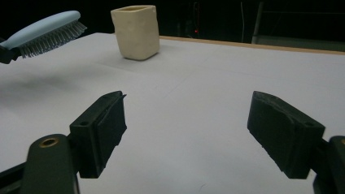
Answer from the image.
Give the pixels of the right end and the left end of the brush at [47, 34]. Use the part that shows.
[83, 19] and [6, 51]
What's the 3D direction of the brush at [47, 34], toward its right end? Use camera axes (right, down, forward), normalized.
x=0.84, y=-0.50, z=0.21
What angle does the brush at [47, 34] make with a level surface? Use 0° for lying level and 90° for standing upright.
14 degrees
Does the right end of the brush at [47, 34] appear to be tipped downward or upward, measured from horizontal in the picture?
up
